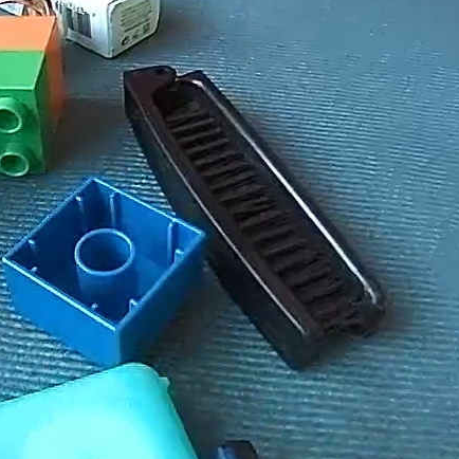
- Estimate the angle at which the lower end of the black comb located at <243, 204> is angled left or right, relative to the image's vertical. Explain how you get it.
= Ends: lower <336, 353>; upper <140, 61>
Result: Right by 34°
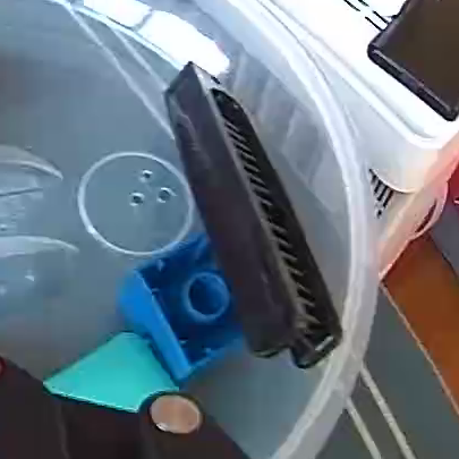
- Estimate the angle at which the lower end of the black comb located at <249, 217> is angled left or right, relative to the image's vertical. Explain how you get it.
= Ends: lower <302, 370>; upper <181, 69>
Result: Right by 22°
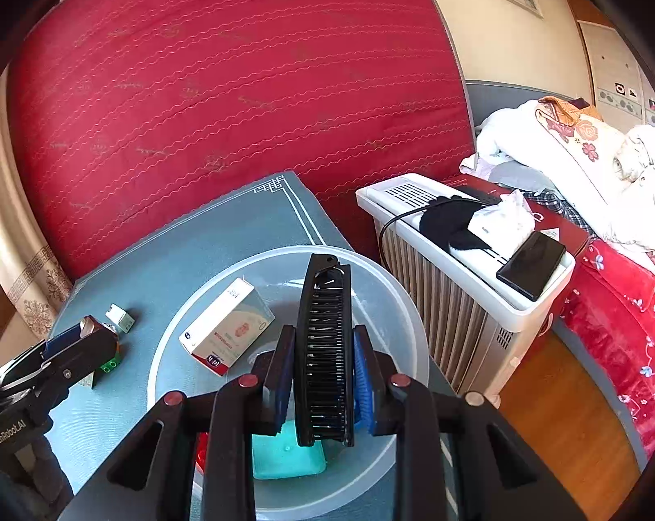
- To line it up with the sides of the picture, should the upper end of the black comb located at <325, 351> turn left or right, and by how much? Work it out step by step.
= Ends: upper <328, 254>; lower <321, 446>
Result: Turn it left by 2°
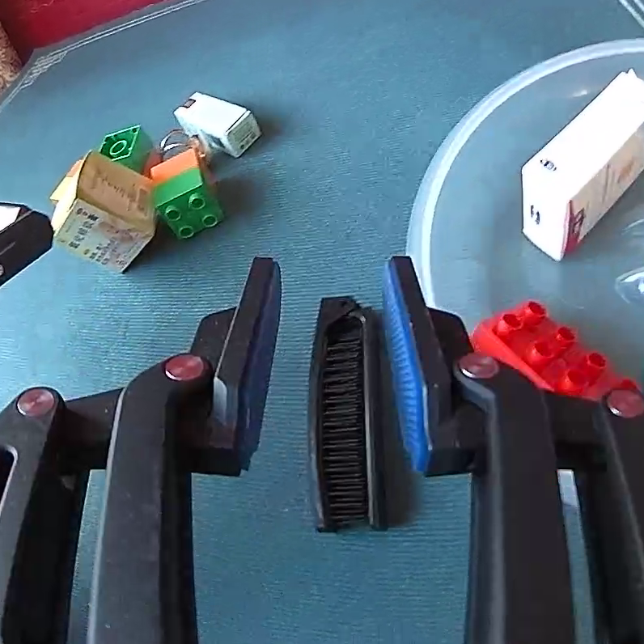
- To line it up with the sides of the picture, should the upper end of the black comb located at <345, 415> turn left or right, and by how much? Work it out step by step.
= Ends: upper <343, 297>; lower <347, 531>
Result: Turn it right by 1°
